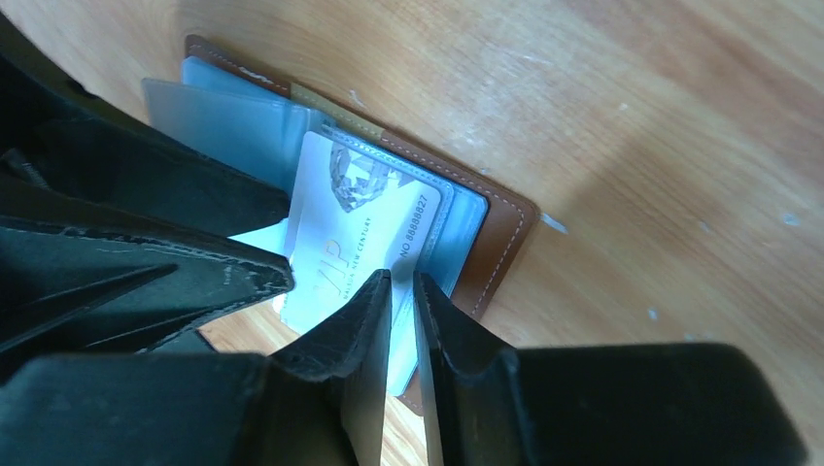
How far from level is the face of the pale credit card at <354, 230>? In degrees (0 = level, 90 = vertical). 4 degrees
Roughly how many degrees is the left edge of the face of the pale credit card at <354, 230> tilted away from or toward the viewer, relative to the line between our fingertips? 26 degrees away
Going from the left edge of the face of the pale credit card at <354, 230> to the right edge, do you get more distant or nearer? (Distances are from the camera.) nearer
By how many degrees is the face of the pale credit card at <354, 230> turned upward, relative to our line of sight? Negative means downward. -21
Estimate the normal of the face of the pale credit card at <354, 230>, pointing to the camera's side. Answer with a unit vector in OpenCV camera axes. [-0.44, 0.30, -0.84]
